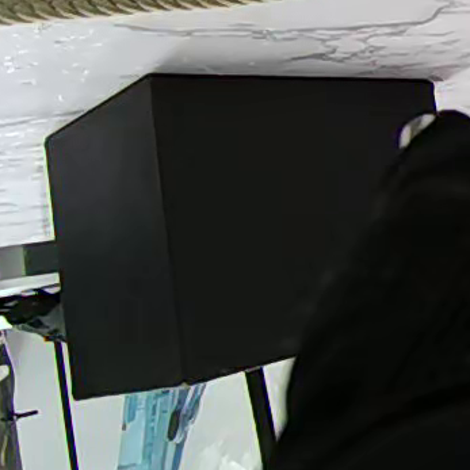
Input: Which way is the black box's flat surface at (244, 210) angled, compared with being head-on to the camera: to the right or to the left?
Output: Right
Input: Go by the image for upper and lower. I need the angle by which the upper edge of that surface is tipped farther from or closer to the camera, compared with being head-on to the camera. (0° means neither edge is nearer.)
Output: Farther by 5°
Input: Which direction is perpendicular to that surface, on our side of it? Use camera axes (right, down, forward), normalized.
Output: x=0.37, y=-0.06, z=-0.93
